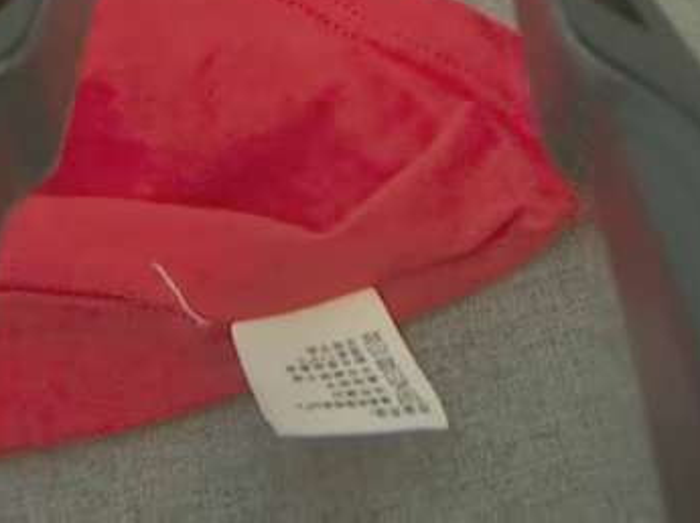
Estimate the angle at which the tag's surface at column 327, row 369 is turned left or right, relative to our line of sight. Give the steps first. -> Normal (right, down, forward): x=-0.09, y=-0.44, z=-0.89
Result: Left by 6°
